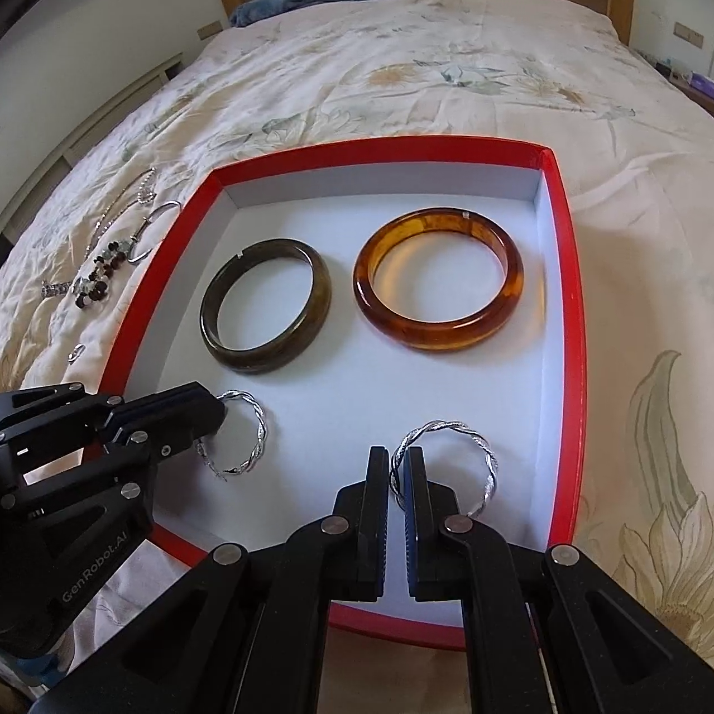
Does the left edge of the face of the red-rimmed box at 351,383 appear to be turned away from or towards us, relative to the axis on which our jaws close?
Away from us

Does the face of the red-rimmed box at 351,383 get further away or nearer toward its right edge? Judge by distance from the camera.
Nearer

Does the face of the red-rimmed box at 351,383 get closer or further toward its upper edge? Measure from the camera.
Further

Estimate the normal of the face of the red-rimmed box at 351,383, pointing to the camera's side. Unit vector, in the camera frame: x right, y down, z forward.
(-0.25, -0.39, -0.89)

